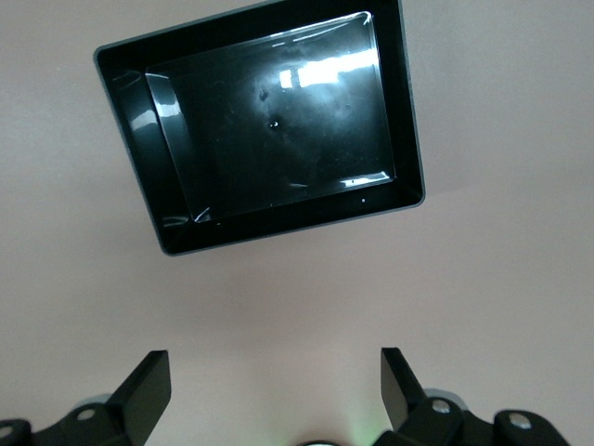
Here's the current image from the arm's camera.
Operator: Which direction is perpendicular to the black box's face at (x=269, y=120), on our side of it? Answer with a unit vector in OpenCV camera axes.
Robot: x=-0.04, y=0.31, z=-0.95
